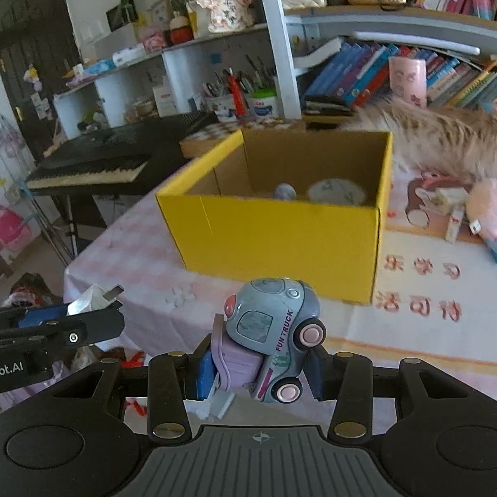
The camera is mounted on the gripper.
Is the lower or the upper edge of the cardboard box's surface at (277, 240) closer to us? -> Upper.
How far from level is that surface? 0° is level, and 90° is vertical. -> 90 degrees.
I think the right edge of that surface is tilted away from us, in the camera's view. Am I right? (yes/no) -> No.
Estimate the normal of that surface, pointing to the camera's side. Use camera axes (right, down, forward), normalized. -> x=-0.42, y=0.63, z=-0.65
